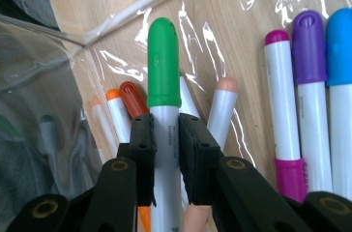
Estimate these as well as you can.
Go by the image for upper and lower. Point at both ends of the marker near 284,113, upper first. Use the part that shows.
275,30 and 293,200

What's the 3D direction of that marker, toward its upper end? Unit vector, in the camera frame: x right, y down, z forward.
(-0.11, -0.99, -0.03)

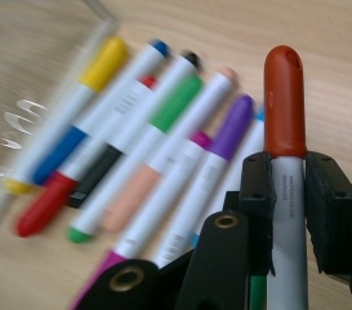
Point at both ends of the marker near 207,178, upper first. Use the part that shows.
250,97 and 160,267

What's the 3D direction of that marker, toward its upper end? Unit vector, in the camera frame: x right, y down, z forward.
(0.48, -0.87, 0.10)

